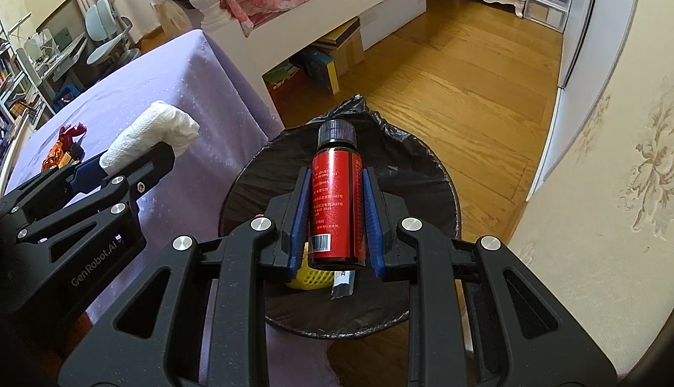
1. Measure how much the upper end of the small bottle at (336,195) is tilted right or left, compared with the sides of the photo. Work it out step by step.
Ends: upper (335,119); lower (337,270)
Result: Left by 1°.
